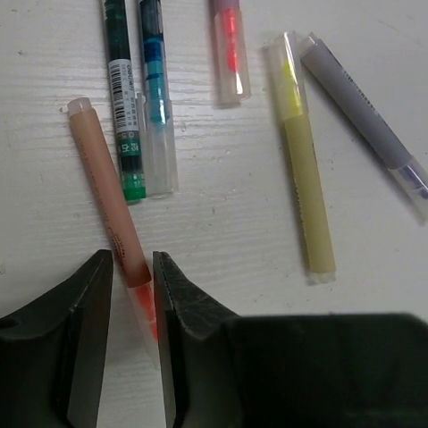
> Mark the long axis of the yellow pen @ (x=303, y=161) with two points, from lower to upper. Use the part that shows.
(x=324, y=282) and (x=280, y=34)
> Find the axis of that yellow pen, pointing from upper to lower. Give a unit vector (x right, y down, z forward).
x=0.18, y=0.98, z=0.06
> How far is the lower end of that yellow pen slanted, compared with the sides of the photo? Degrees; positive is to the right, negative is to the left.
10
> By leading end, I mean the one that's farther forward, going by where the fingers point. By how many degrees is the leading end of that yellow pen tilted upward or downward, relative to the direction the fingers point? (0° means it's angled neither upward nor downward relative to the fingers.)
41° up
